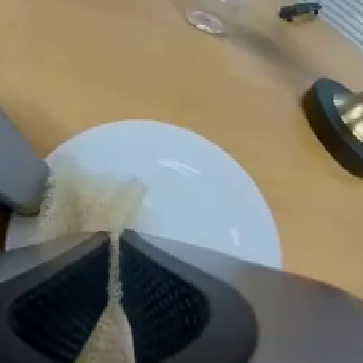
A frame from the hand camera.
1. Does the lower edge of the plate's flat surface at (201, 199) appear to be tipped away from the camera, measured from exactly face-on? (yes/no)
no
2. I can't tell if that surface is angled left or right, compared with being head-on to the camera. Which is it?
right
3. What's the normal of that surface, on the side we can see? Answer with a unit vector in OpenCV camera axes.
[0.33, -0.37, -0.87]
